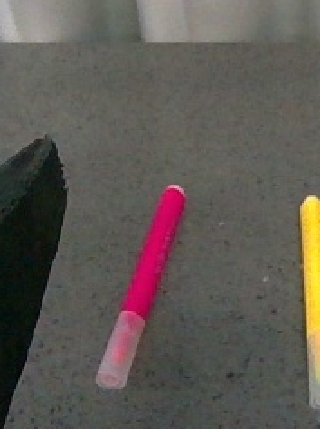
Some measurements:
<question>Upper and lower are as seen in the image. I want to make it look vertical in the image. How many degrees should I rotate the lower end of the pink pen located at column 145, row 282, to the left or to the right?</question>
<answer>Turn it right by 19 degrees.</answer>
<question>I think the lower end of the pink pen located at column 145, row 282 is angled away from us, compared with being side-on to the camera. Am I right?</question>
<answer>Nope.</answer>
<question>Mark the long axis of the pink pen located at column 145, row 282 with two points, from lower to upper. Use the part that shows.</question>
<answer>column 108, row 389 and column 178, row 186</answer>
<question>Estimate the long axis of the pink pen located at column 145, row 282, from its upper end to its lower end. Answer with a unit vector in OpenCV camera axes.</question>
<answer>x=-0.25, y=0.70, z=-0.66</answer>
